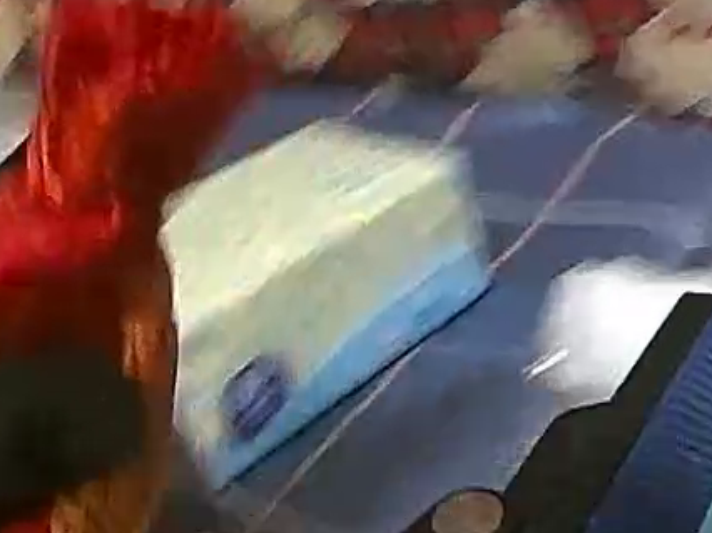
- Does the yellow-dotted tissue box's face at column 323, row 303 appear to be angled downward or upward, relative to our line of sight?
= down
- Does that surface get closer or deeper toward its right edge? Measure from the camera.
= deeper
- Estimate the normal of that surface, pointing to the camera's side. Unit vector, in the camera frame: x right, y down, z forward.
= x=0.59, y=0.23, z=-0.78
